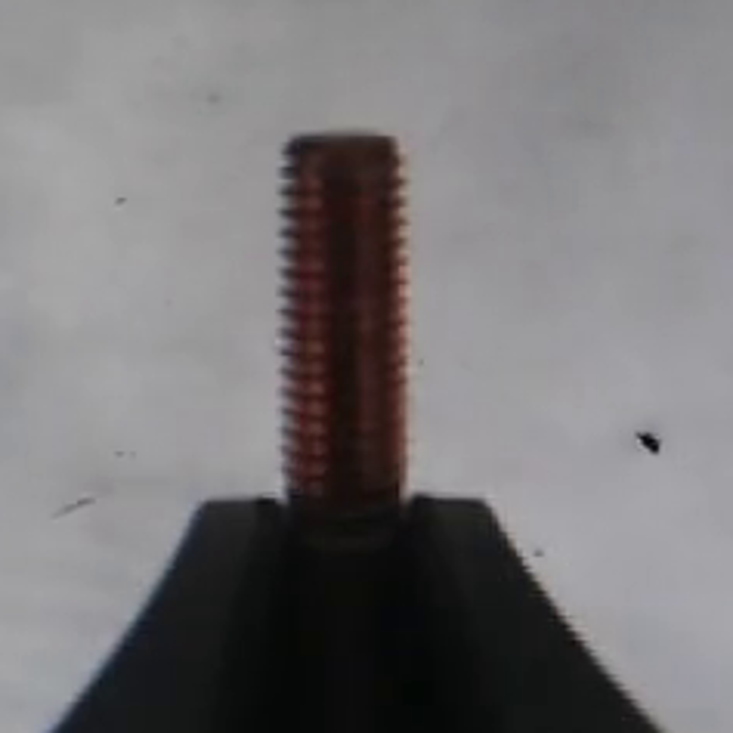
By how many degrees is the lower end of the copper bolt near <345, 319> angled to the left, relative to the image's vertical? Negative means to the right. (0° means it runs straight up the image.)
1
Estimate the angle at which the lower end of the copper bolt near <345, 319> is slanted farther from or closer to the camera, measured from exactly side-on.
Farther from the camera by 6 deg.
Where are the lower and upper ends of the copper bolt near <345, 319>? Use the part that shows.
<341, 509> and <350, 134>
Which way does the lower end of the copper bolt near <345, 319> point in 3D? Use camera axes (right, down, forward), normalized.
x=-0.03, y=0.99, z=0.13
